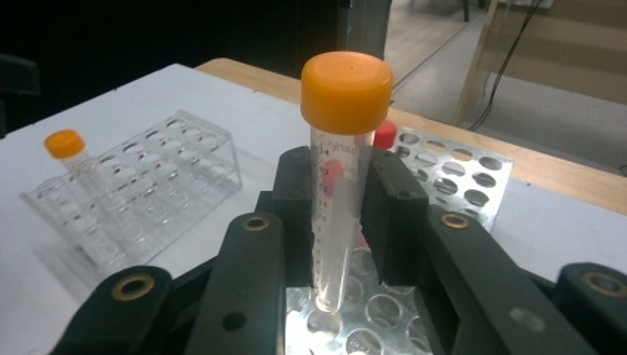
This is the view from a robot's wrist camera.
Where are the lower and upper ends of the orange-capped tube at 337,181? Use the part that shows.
328,311 and 347,52
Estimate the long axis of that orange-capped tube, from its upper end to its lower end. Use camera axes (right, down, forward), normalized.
(0.00, 0.73, 0.68)
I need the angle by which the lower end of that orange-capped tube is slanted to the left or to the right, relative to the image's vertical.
4 degrees left
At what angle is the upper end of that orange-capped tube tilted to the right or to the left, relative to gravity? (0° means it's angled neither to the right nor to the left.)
1 degree right
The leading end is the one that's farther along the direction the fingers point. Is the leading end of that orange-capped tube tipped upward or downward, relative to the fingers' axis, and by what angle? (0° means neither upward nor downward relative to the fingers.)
65 degrees down
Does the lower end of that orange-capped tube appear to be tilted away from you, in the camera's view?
yes
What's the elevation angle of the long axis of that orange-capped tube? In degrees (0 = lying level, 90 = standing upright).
89 degrees
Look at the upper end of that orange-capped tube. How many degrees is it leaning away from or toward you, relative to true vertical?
0 degrees
